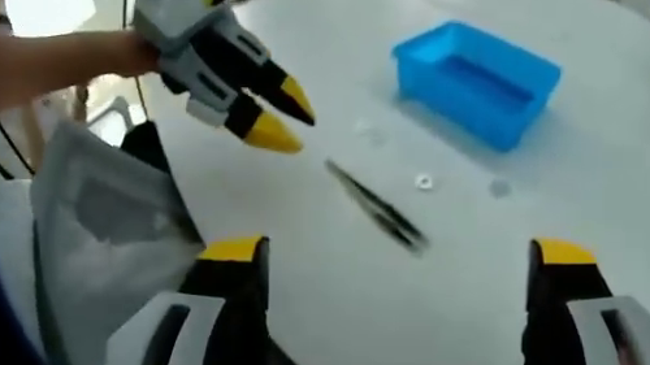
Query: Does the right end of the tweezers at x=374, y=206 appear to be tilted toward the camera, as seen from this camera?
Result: yes
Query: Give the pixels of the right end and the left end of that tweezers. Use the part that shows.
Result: x=425, y=249 and x=325, y=161
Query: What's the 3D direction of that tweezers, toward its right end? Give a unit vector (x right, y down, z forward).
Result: x=0.58, y=0.60, z=-0.55
